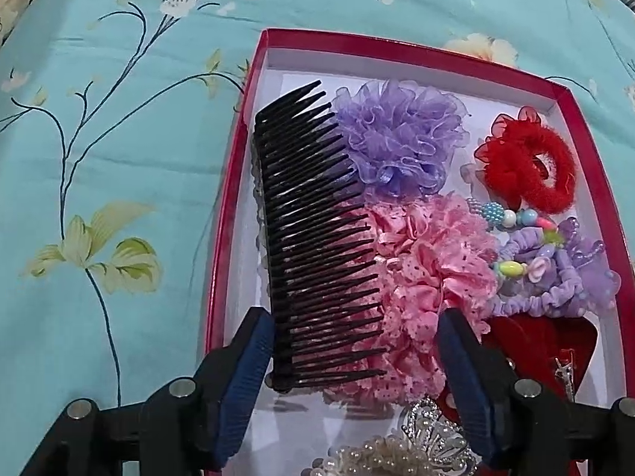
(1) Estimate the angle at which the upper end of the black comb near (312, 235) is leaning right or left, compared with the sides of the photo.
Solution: 7° left
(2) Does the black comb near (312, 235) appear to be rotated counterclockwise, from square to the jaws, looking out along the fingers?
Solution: yes
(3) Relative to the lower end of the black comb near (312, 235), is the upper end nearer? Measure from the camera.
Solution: no
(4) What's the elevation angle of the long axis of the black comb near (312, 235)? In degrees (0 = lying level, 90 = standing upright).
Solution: 3°
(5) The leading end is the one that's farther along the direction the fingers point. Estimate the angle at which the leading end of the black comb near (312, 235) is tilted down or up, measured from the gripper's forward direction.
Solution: 49° up
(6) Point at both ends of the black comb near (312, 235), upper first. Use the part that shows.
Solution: (295, 82) and (333, 387)
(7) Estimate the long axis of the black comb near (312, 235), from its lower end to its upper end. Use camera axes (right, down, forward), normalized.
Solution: (-0.12, -0.91, 0.40)
